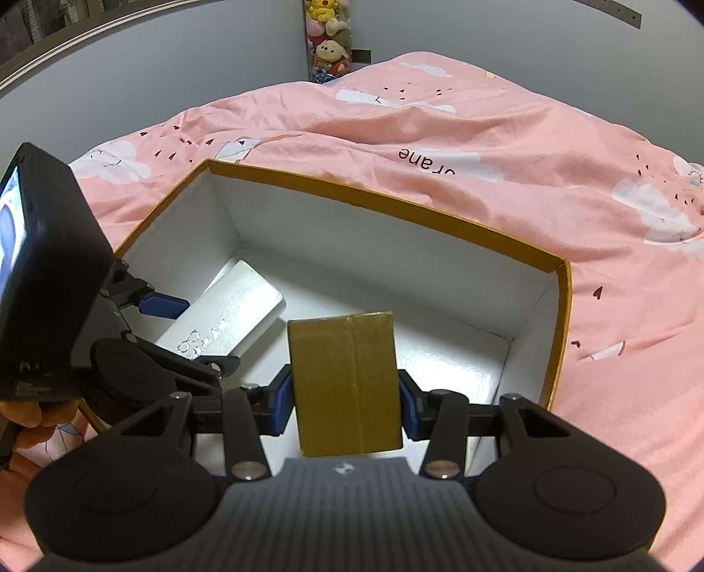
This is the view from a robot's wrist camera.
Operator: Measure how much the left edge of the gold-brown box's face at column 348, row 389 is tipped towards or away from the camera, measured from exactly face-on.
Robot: 1° towards the camera.
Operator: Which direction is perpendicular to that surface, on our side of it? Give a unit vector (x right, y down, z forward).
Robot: x=0.04, y=-0.12, z=-0.99
